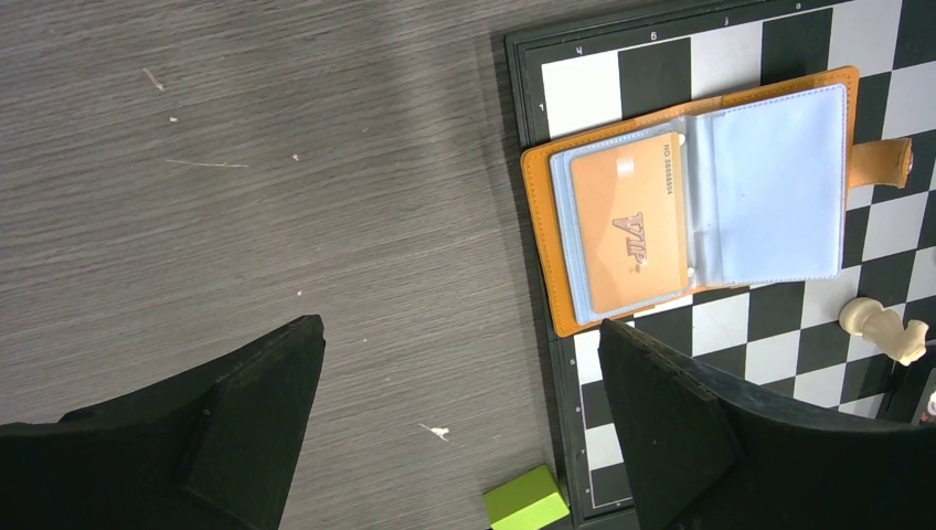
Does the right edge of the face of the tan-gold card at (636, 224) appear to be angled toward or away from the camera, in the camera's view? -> Away from the camera.
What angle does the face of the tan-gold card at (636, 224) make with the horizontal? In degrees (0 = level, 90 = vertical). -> 0°.
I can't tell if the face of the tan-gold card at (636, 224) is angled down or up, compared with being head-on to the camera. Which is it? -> Down.
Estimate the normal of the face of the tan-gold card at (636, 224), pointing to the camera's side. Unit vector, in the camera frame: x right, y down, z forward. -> x=0.14, y=0.37, z=-0.92
